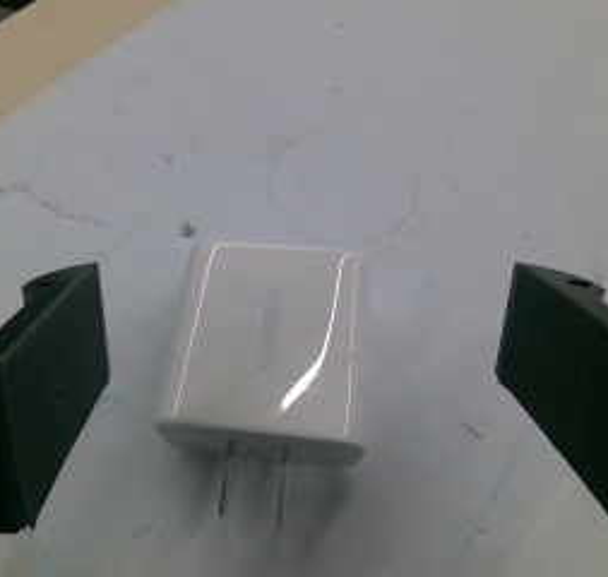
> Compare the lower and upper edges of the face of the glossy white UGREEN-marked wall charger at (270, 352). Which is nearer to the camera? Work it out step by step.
Normal (right, down, forward): x=0.03, y=-0.50, z=-0.86
Result: Lower
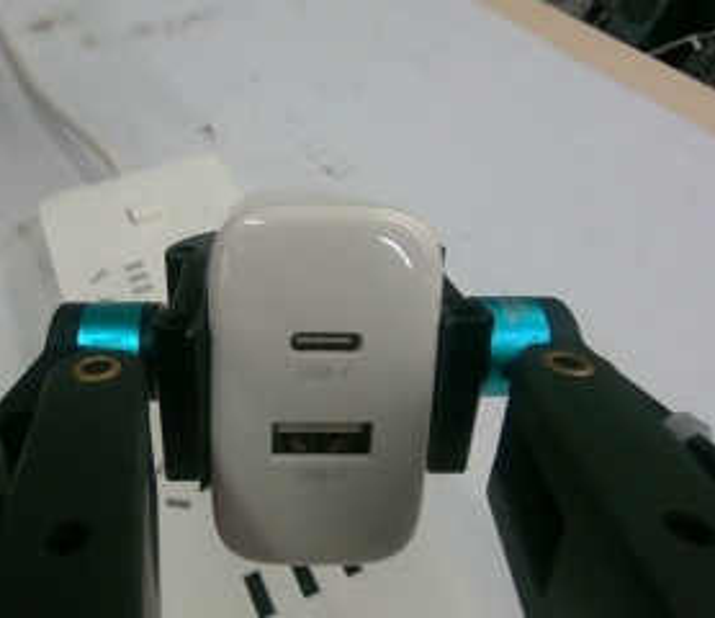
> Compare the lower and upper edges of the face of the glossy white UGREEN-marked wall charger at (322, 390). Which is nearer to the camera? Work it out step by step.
Normal (right, down, forward): x=0.15, y=0.21, z=-0.97
Result: Upper
